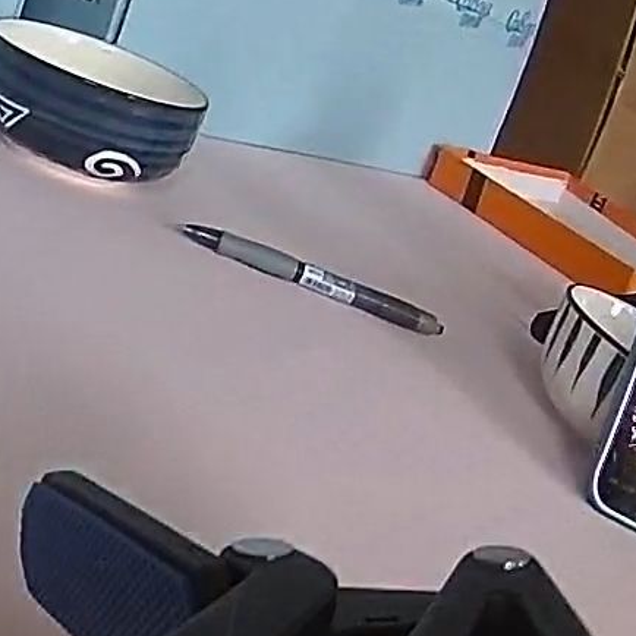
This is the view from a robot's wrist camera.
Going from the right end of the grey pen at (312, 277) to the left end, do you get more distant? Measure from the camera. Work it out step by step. Ends: left (179, 226); right (442, 329)
Axis, right to left (right, down, forward): x=-0.89, y=-0.33, z=-0.31
Result: no
